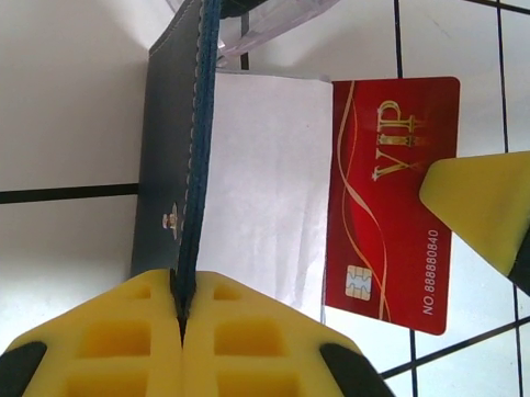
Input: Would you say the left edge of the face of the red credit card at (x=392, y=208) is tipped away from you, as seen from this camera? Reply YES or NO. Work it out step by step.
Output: Normal (right, down, forward): (-0.48, -0.04, -0.88)
Result: YES
